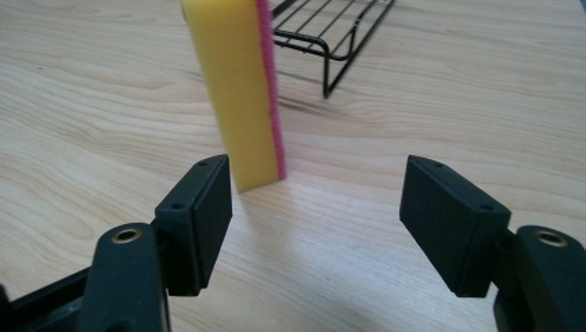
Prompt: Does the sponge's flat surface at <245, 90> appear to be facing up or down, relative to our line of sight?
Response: Down

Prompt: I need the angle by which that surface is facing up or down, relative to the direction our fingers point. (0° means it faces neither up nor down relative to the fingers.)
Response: Down by 31°

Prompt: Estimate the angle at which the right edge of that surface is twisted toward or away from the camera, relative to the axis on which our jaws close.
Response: Away by 15°

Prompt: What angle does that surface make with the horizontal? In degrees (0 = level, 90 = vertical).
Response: 90°

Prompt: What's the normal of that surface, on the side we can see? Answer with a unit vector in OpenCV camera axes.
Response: [0.25, 0.73, -0.64]

